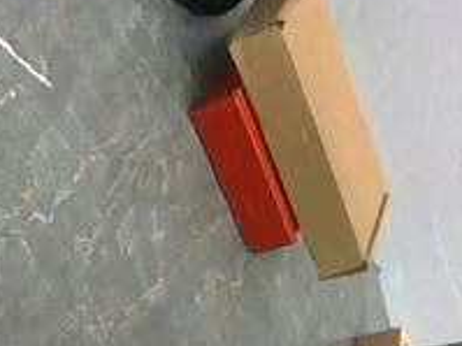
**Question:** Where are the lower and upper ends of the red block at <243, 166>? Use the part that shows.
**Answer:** <276, 249> and <209, 79>

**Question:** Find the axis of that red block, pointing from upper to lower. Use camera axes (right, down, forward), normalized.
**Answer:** x=0.37, y=0.88, z=0.30

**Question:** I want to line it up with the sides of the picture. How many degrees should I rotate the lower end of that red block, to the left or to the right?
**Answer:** Turn it to the left by 21 degrees.

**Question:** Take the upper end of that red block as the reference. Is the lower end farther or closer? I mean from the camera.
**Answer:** Farther.

